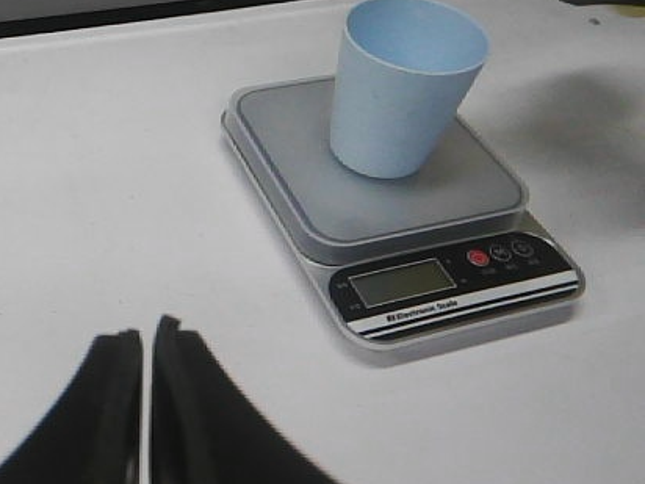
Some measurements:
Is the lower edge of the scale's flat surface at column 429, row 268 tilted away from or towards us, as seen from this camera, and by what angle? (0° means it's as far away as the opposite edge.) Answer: 38 degrees towards
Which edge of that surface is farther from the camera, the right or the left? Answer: Right
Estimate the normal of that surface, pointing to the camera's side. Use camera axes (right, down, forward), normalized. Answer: [0.25, -0.60, -0.76]
